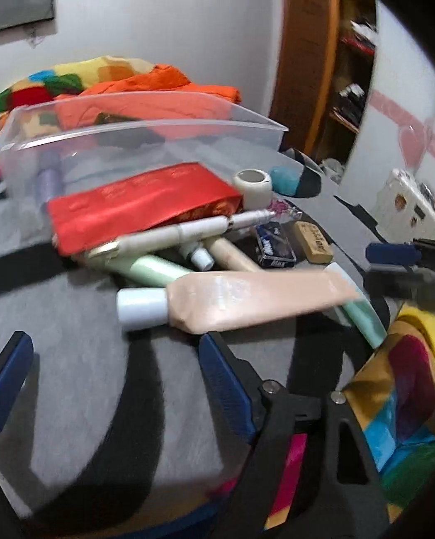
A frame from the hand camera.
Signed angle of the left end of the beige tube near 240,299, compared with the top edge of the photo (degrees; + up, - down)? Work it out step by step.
Ends: left 117,308; right 359,284
Result: -6
